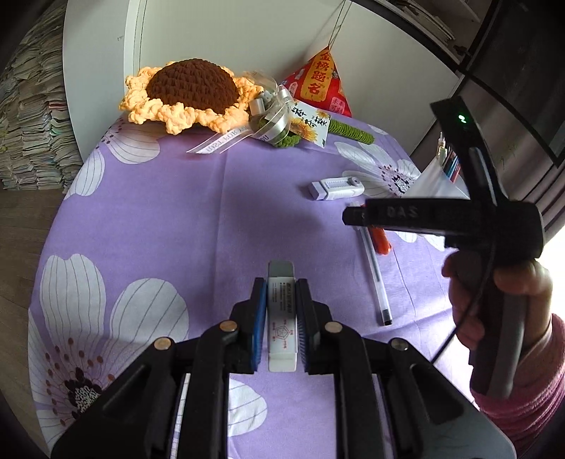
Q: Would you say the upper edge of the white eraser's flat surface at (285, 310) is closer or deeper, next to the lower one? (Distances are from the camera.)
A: deeper
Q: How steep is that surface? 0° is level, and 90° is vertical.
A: 17°
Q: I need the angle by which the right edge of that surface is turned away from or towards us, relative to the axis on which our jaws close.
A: 0°
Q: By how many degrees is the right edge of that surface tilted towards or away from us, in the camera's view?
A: away from us by 1°
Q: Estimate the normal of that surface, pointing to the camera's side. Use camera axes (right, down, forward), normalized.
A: (0.01, -0.51, -0.86)
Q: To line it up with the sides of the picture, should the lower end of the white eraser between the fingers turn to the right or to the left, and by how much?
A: 0°
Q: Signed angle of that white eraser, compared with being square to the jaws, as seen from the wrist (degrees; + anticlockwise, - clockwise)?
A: 0
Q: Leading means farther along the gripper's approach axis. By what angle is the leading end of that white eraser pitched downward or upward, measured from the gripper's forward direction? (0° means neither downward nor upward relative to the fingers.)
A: upward by 47°
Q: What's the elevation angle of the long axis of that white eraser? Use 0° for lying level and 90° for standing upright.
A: 7°
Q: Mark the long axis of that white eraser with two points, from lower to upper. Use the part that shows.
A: (282, 371) and (282, 276)
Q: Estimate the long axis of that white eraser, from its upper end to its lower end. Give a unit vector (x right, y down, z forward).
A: (0.00, 0.89, -0.46)
